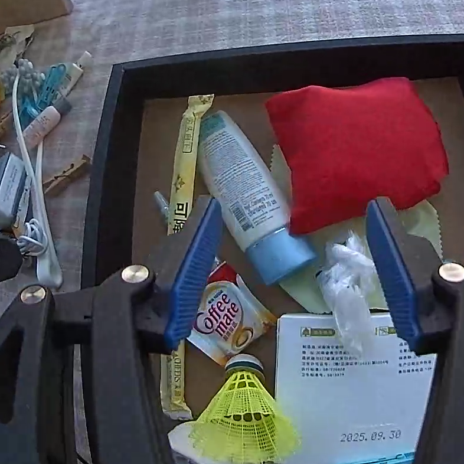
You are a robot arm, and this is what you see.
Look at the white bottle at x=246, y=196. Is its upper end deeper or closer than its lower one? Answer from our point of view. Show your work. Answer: Ends: upper x=209, y=114; lower x=287, y=276
Axis, lower to upper (right, down, forward): x=-0.38, y=-0.87, z=0.33
Result: Deeper.
